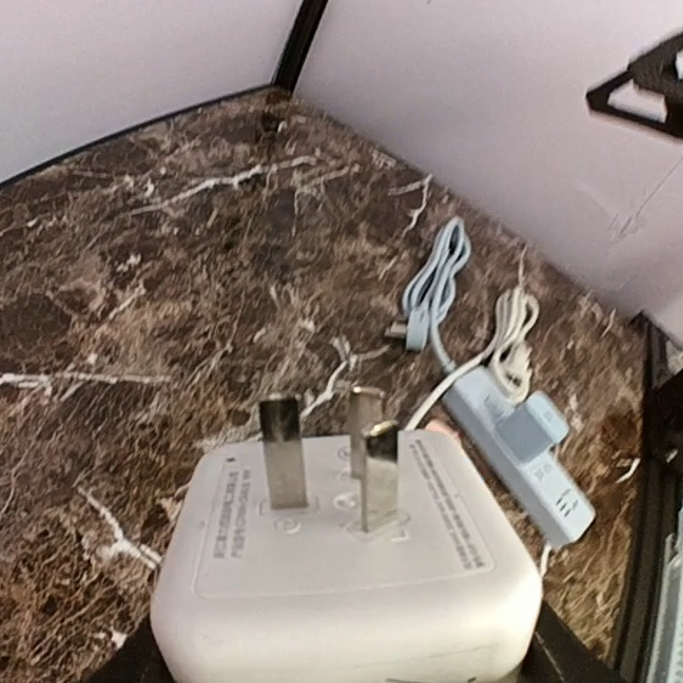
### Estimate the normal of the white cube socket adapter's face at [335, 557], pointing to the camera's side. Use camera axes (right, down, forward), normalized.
[-0.01, -0.95, -0.32]

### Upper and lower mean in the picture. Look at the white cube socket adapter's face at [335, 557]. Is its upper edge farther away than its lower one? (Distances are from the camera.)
yep

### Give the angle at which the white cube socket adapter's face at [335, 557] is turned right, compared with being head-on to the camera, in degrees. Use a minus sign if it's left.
-2

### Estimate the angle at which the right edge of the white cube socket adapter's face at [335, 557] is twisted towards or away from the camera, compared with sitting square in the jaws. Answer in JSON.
{"direction": "away", "degrees": 1}

